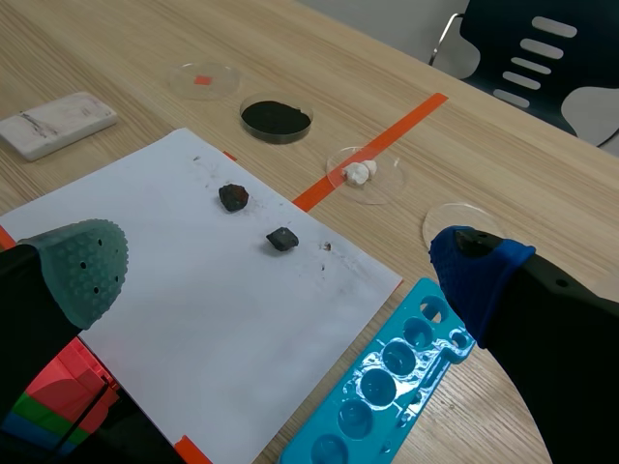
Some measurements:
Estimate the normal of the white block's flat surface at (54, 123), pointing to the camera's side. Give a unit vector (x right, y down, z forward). (0.13, -0.61, -0.78)
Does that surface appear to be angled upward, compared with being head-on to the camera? Yes.
